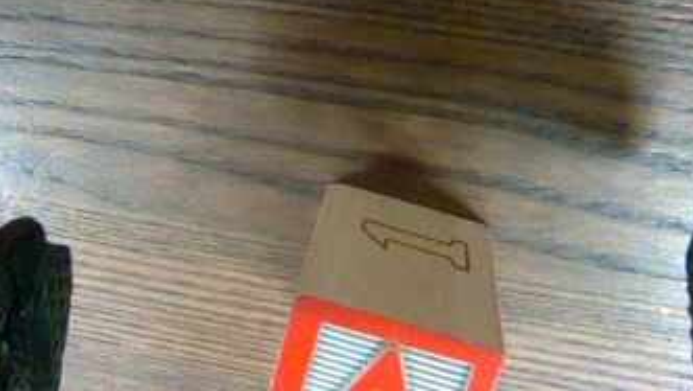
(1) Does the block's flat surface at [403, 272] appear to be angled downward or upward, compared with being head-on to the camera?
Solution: Up.
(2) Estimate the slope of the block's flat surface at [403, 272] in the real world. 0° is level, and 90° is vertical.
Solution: 86 degrees.
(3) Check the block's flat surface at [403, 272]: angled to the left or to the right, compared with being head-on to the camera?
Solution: Right.
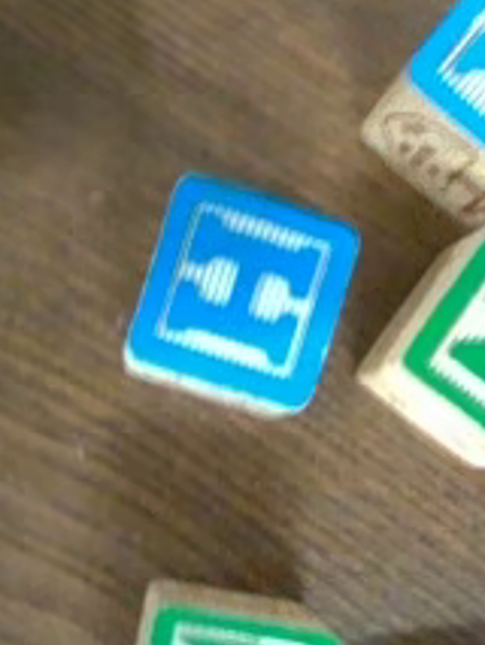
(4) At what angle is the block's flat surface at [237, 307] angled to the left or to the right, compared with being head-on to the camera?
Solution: Right by 6 degrees.
